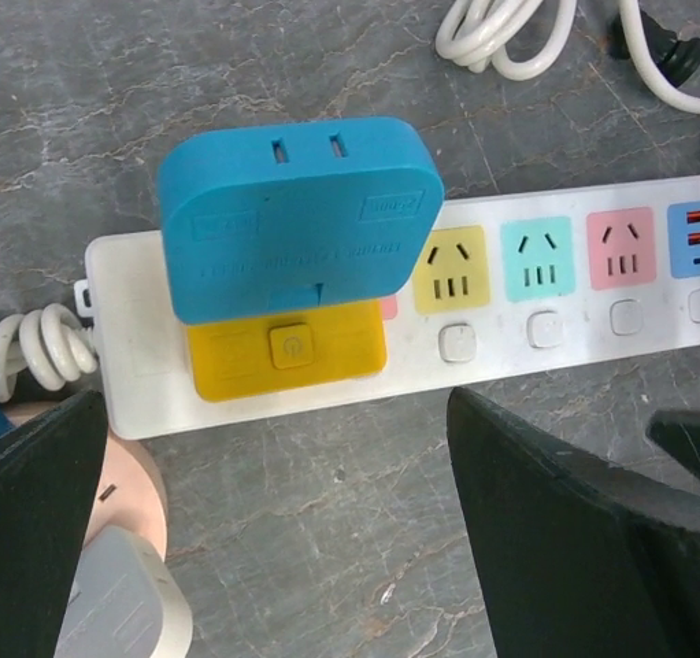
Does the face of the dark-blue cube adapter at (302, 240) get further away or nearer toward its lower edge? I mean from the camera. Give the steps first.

Normal (right, down, forward): (0.28, 0.84, -0.47)
Result: further away

